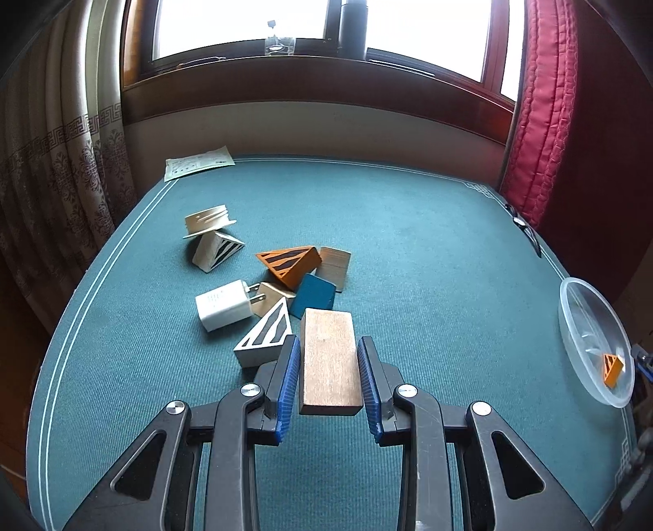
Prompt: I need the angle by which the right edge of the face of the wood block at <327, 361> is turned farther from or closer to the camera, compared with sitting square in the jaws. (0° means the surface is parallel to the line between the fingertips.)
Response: 12° farther from the camera

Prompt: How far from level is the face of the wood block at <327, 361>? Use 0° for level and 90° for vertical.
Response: 13°

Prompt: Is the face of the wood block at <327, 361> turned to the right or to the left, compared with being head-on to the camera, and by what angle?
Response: 16° to the right

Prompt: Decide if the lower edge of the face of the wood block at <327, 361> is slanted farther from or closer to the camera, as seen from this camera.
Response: Closer to the camera

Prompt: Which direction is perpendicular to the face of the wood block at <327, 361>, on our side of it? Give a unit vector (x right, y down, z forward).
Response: [0.22, -0.82, -0.53]

